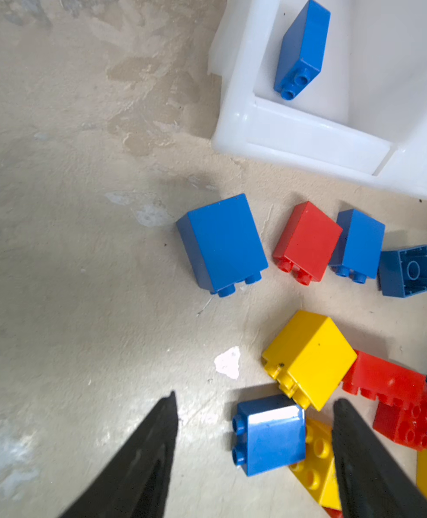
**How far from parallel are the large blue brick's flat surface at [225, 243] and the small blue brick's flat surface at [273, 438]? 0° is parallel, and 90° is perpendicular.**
2°.

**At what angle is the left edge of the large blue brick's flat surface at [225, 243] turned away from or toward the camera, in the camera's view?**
Toward by 18°.

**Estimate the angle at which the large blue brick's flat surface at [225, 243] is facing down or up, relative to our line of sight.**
Up by 4°.

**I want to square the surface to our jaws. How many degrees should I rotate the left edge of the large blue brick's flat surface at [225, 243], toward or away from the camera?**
Turn it away from the camera by 24°.

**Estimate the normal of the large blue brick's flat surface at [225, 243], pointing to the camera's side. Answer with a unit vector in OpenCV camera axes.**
x=0.27, y=-0.02, z=-0.96

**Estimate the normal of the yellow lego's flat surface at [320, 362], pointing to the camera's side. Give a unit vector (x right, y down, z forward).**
x=0.26, y=-0.05, z=-0.96

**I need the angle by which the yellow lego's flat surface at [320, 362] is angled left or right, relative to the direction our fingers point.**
Right by 26°.

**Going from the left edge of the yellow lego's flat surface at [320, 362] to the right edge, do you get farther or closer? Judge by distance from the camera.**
Farther.

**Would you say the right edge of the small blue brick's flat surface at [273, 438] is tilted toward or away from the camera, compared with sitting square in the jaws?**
Away.

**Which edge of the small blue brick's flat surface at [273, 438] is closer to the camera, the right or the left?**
Left.

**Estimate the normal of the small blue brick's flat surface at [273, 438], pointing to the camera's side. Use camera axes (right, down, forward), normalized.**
x=0.25, y=-0.04, z=-0.97

